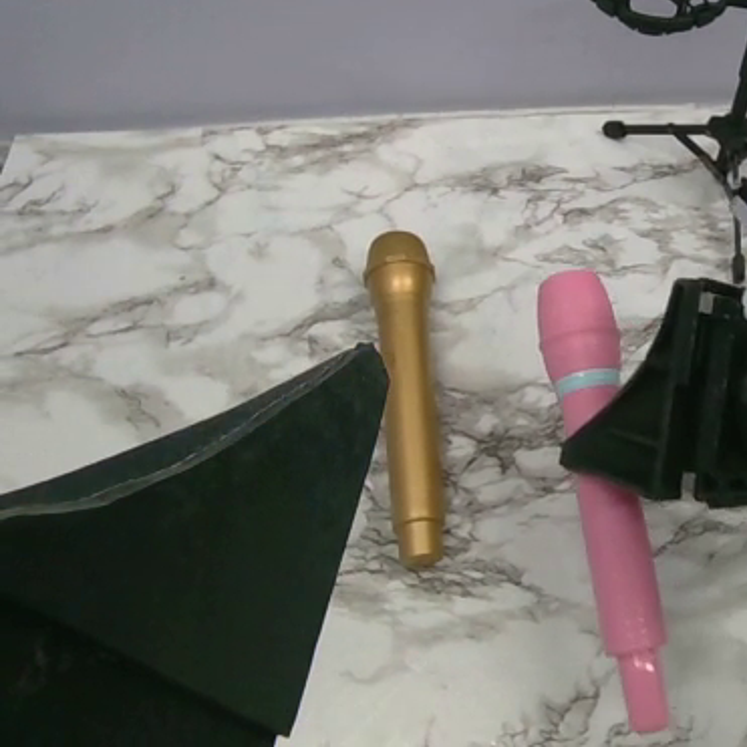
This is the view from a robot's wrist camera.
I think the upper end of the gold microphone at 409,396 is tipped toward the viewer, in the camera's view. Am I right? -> no
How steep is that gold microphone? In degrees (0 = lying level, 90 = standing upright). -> 4 deg
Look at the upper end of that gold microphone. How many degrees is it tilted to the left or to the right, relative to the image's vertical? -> 5 deg to the left
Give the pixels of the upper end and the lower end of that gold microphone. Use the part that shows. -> 395,232 and 424,567
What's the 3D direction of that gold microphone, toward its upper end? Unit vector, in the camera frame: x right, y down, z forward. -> (-0.07, -0.89, 0.45)
